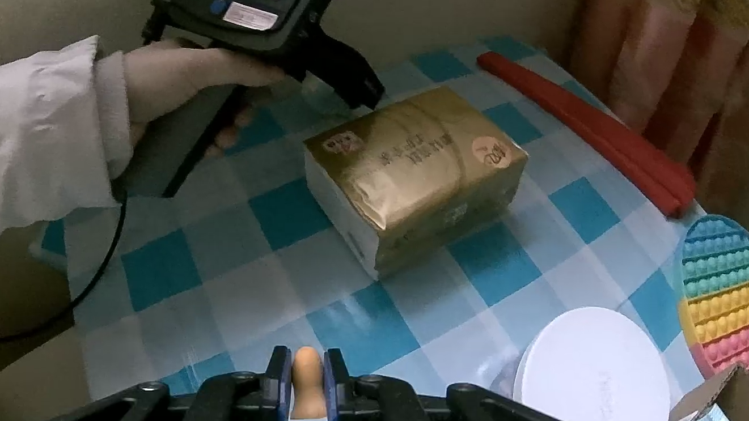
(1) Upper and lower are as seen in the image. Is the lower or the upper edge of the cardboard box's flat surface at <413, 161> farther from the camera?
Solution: Upper.
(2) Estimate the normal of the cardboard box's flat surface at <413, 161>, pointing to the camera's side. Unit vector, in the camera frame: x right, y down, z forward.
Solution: [0.04, -0.58, -0.81]
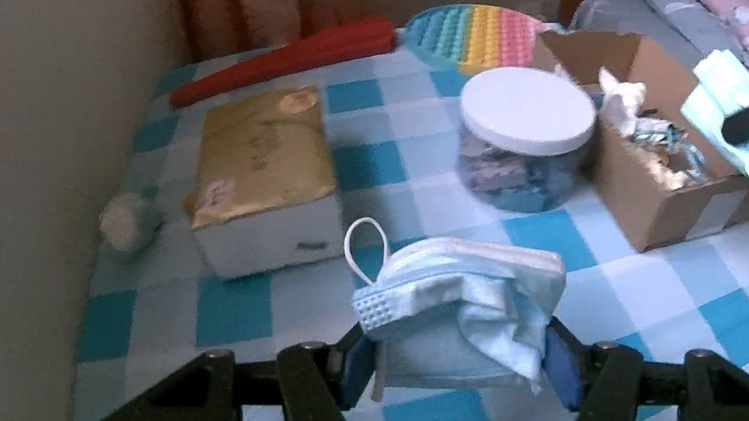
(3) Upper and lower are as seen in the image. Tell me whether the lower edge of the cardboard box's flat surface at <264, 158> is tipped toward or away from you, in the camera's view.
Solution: Toward.
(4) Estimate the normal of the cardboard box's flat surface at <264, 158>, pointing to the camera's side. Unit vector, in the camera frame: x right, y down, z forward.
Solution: [-0.07, -0.67, -0.74]
